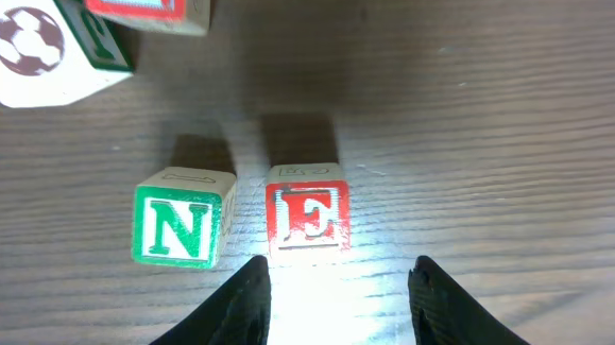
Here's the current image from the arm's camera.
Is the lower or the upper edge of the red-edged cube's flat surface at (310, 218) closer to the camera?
Upper
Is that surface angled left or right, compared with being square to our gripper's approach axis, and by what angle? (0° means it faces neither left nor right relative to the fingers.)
8 degrees right
